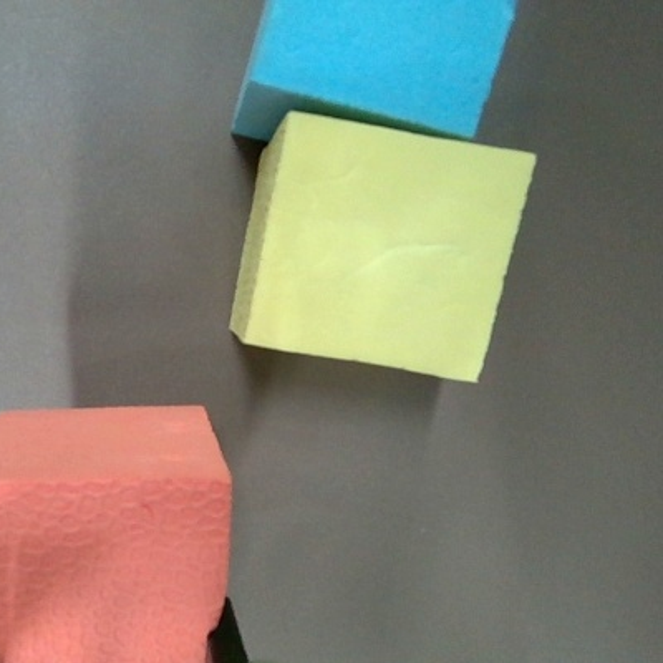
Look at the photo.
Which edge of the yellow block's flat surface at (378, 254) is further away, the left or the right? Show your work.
Normal (right, down, forward): [0.23, 0.06, -0.97]
Result: the right edge
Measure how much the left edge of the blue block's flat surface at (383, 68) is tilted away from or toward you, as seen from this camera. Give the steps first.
Normal (right, down, forward): [0.28, 0.11, -0.95]
Result: toward me by 20°
